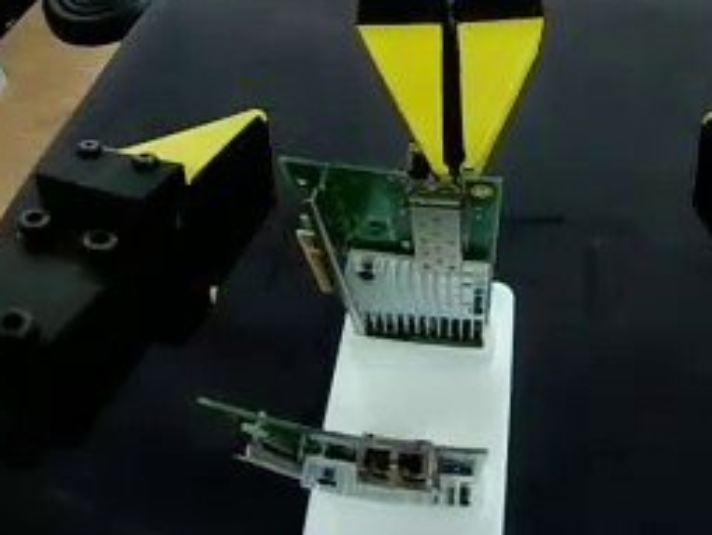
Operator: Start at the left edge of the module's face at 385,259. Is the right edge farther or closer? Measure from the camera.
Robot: Closer.
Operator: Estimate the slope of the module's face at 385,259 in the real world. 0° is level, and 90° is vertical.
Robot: 83°.
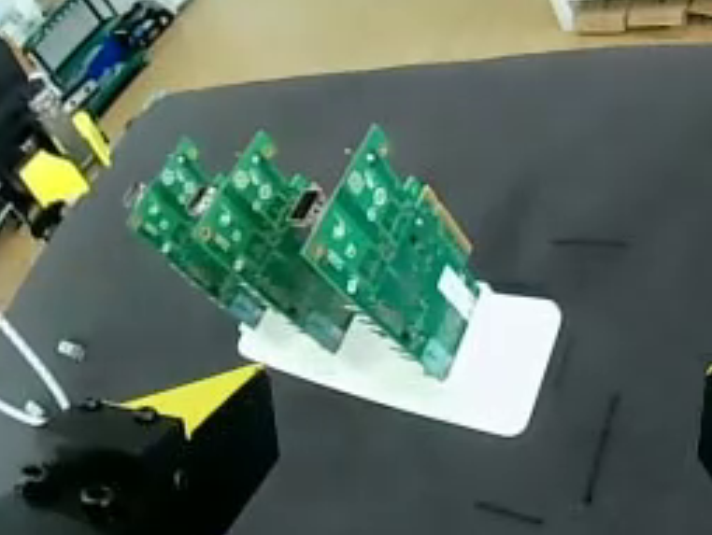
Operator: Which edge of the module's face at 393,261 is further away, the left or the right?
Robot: The right edge.
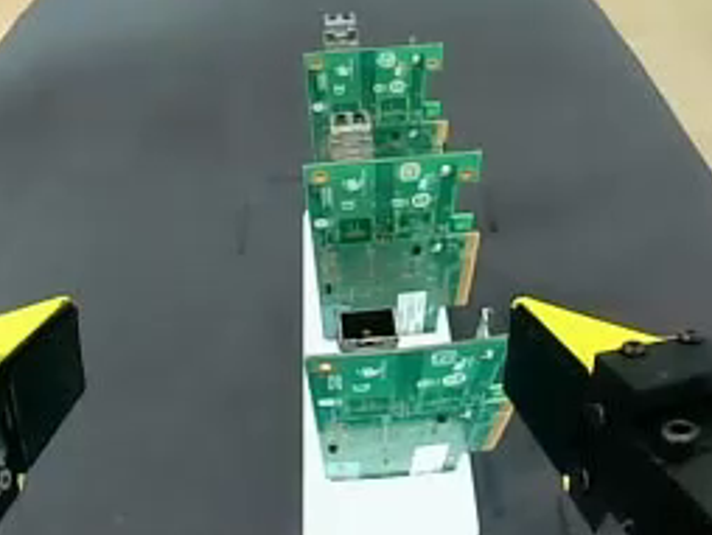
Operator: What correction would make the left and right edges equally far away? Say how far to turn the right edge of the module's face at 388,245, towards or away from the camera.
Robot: Turn it 3° towards the camera.
